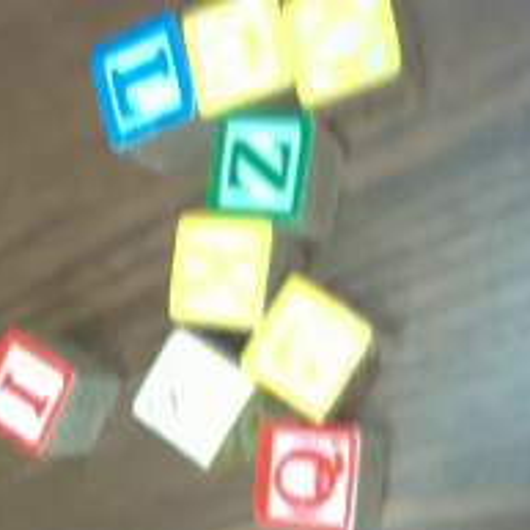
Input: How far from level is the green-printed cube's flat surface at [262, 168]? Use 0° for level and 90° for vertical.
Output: 2 deg
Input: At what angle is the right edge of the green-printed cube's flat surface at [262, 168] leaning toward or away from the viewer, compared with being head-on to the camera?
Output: Toward the viewer by 21 deg
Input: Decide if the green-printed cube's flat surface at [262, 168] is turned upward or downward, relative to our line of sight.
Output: Upward
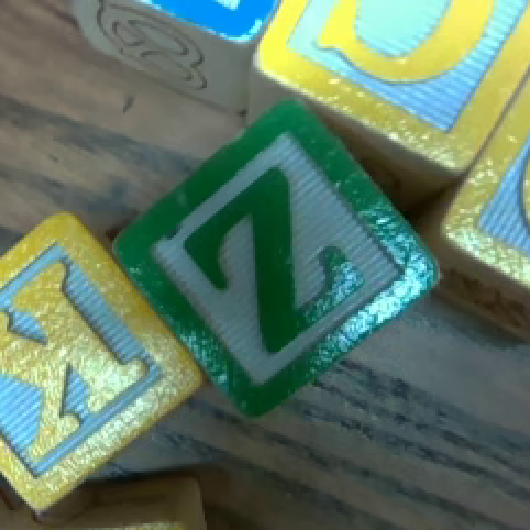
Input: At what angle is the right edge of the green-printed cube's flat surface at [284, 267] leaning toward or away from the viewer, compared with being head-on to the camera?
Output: Away from the viewer by 5 deg
